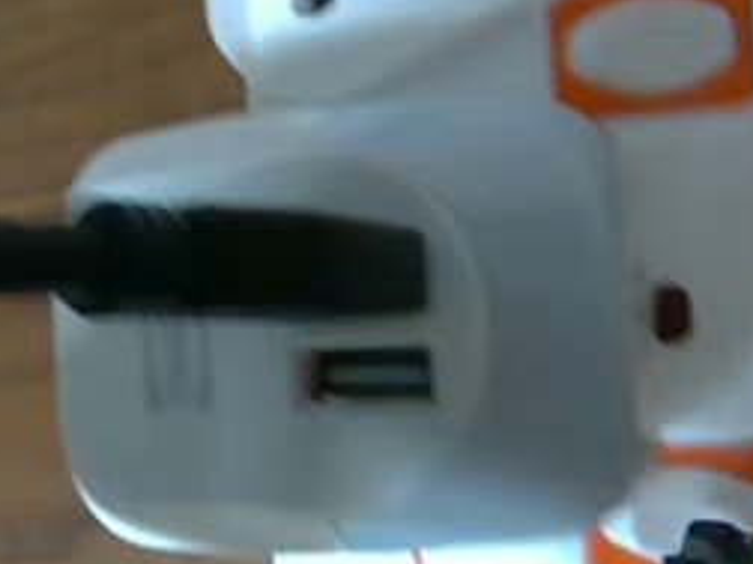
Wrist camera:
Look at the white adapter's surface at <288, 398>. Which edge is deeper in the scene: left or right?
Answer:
the left edge
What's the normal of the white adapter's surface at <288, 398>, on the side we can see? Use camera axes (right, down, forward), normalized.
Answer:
(-0.38, 0.02, -0.93)
